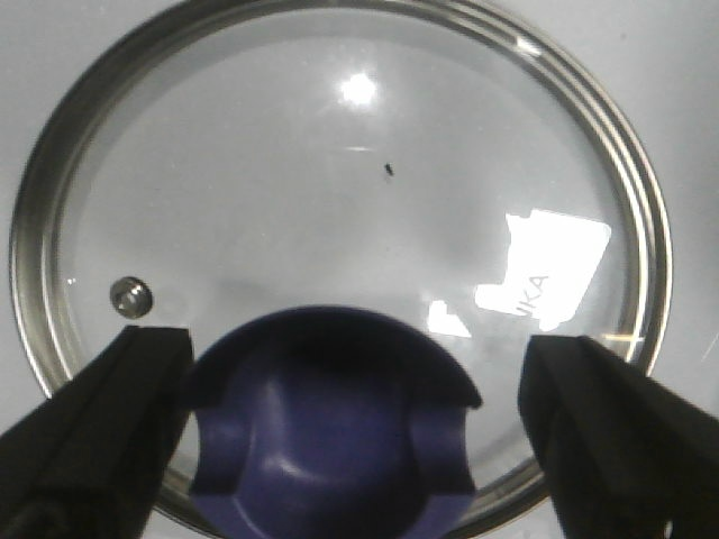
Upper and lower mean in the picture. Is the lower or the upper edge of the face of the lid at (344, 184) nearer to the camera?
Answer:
The upper edge.
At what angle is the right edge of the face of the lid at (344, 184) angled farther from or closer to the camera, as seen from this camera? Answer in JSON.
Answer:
{"direction": "closer", "degrees": 2}
